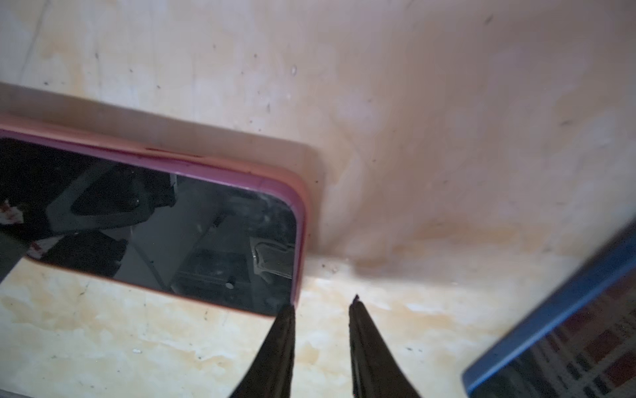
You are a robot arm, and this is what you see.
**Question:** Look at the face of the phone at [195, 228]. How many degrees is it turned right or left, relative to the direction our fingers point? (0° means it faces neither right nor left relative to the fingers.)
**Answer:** 7 degrees left

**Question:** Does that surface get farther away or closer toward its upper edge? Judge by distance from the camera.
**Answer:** closer

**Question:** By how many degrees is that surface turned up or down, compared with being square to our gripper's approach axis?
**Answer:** 1 degree down

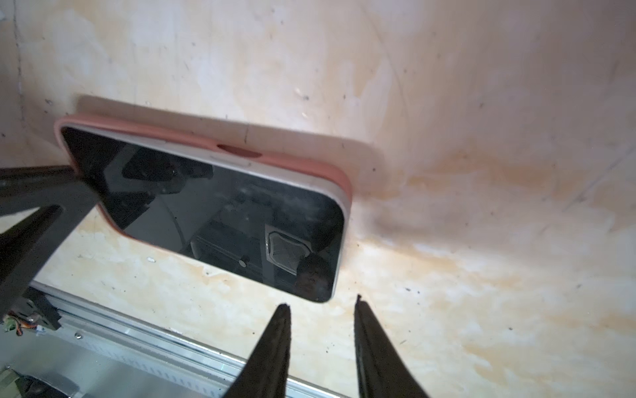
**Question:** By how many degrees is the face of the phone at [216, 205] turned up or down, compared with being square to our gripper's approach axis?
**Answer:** 7 degrees down

